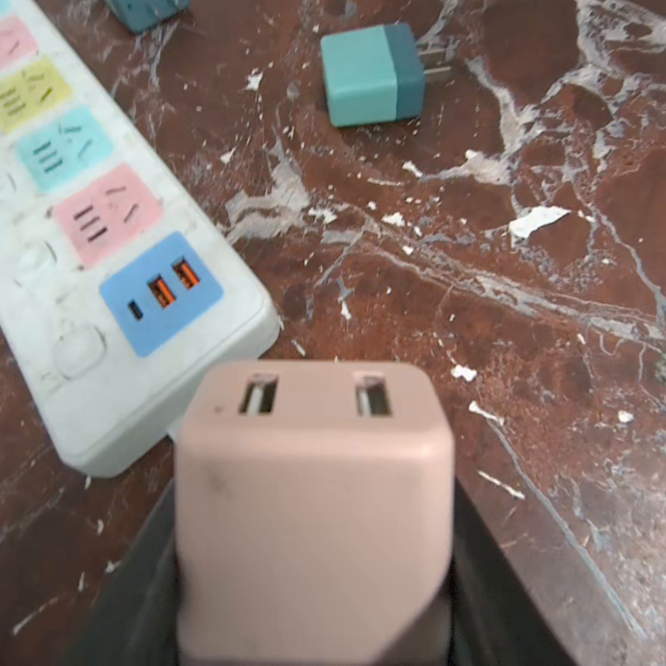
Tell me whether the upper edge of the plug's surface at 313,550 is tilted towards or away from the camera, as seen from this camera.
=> towards
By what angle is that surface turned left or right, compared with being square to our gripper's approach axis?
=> 2 degrees left
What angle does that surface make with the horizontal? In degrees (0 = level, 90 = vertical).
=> 37 degrees
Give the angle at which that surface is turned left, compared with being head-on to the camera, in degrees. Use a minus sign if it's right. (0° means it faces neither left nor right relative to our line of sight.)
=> 3
